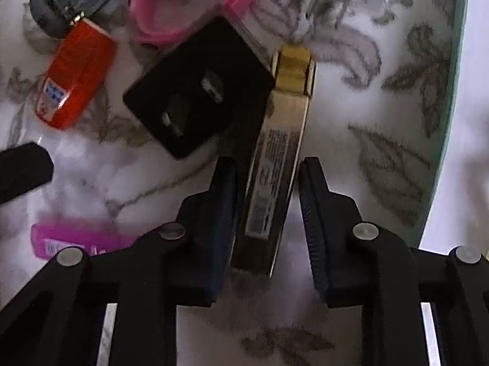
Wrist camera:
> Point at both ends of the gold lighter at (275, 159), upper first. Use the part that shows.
(302, 46) and (246, 271)
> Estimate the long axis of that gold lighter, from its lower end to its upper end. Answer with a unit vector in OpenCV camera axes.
x=0.25, y=-0.97, z=-0.03
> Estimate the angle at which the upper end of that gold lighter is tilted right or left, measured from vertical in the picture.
14° right.
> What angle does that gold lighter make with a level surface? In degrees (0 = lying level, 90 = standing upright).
2°.
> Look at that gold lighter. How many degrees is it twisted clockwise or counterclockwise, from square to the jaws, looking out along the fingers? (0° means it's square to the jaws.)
16° clockwise.
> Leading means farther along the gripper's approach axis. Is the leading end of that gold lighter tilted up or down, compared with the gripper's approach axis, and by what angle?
59° up.
